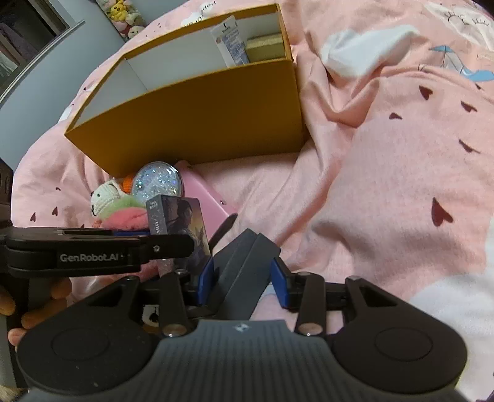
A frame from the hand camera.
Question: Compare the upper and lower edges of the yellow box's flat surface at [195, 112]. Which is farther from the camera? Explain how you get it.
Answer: Normal (right, down, forward): (-0.08, 0.88, -0.47)
Result: lower

